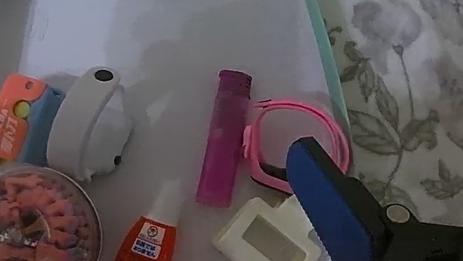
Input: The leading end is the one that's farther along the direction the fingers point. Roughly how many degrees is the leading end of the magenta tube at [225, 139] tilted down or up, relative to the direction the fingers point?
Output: Up by 48°.
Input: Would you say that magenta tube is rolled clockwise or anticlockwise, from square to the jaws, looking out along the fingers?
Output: Clockwise.
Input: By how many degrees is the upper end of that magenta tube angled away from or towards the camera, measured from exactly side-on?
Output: Away by 13°.
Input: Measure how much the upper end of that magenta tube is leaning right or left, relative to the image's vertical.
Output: Right by 10°.
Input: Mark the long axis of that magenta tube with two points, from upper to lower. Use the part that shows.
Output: [236, 70] and [212, 207]
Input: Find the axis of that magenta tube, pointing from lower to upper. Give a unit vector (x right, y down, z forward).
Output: x=0.15, y=-0.96, z=0.24
